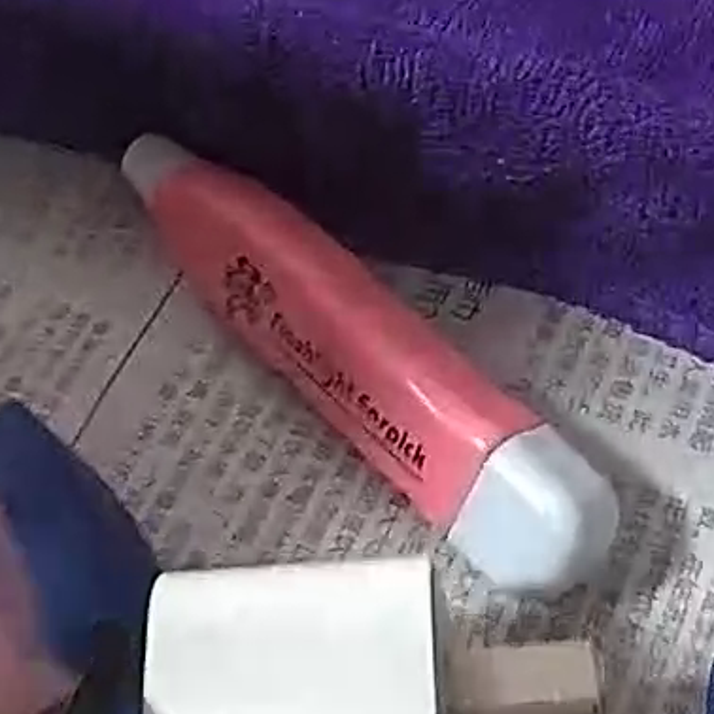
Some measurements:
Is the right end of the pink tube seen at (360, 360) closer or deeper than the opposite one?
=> Closer.
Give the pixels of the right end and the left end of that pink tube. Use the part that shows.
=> (592, 571) and (131, 148)
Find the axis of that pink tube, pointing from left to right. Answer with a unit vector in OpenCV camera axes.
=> x=0.63, y=0.58, z=-0.51
